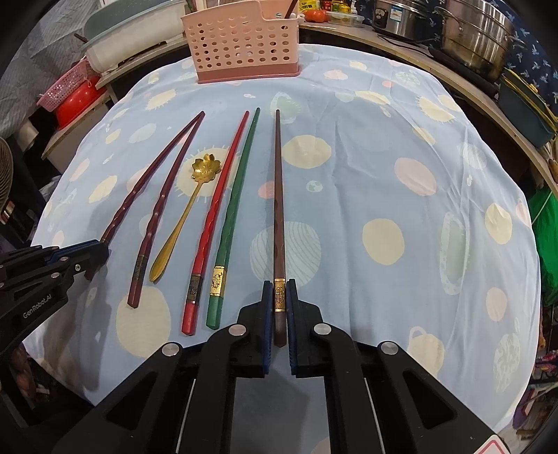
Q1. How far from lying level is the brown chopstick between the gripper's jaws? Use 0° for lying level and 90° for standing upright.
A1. 2 degrees

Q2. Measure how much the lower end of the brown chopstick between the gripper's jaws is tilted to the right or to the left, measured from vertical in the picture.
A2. Right by 1 degree

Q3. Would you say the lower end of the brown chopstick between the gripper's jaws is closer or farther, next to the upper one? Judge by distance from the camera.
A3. Closer

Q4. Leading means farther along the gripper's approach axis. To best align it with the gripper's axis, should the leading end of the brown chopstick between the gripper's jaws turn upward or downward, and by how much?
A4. Turn it down by 45 degrees

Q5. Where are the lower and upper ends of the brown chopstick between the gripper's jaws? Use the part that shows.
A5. (280, 347) and (277, 109)

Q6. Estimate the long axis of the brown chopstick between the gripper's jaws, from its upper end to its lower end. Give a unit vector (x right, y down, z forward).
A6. x=0.01, y=0.84, z=-0.54

